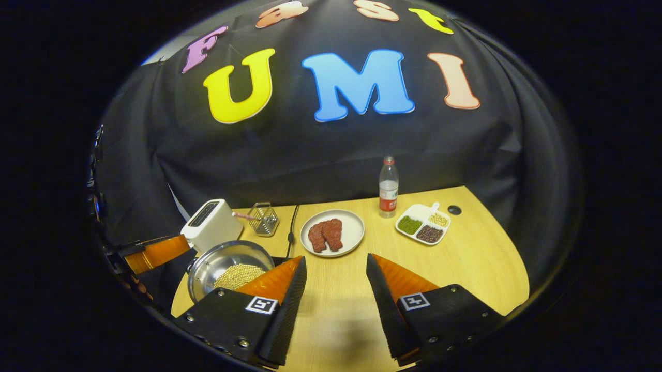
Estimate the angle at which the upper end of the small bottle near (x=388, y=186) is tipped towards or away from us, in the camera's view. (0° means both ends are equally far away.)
22 degrees towards
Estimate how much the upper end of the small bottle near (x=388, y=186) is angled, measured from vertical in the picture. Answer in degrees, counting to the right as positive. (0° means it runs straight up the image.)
2
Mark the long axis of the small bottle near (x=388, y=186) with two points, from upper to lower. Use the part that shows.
(x=388, y=155) and (x=386, y=217)
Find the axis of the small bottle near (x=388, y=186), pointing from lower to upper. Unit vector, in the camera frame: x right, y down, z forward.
x=-0.10, y=-0.94, z=-0.33
